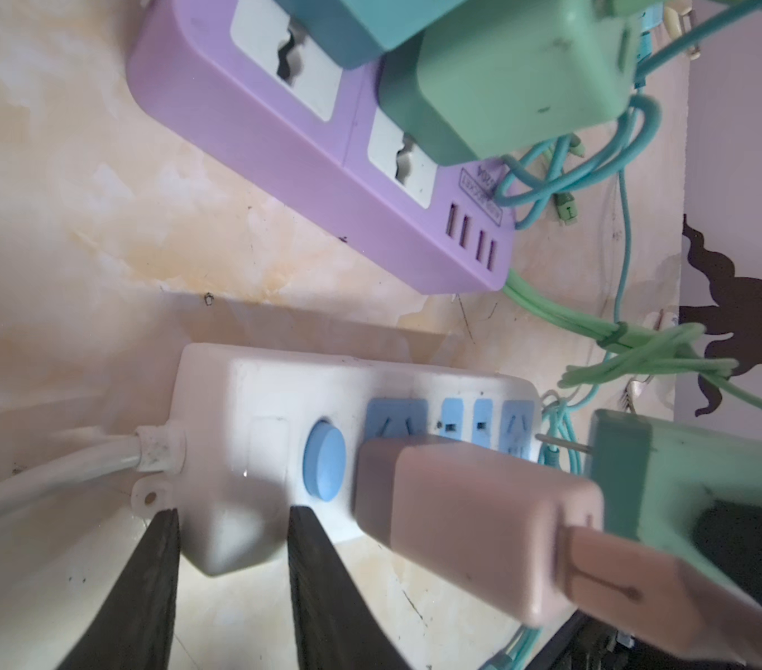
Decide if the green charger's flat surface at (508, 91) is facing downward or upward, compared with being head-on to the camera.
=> down
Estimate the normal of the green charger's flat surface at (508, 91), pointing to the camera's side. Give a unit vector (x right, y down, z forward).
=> [-0.24, 0.95, -0.18]
